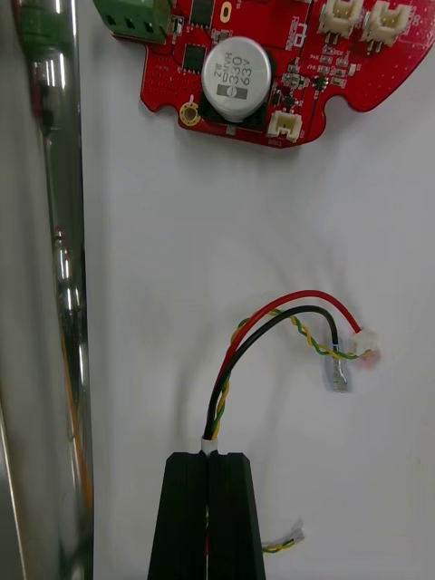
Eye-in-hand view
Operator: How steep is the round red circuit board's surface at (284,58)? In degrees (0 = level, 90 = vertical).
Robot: 10 degrees
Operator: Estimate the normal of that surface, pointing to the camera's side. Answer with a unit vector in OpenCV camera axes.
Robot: x=-0.12, y=0.32, z=-0.94
